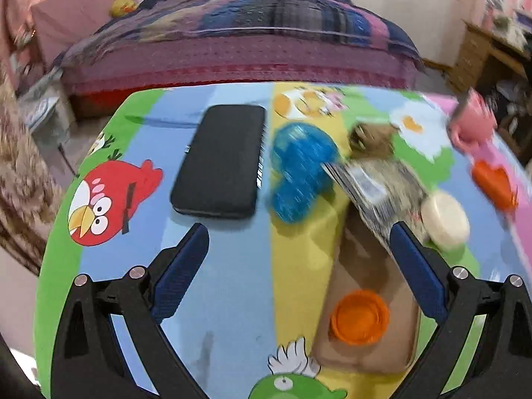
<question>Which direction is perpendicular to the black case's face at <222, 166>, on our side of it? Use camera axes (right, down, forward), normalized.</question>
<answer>[0.00, -0.54, -0.84]</answer>
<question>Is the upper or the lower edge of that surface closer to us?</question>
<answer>Lower.</answer>
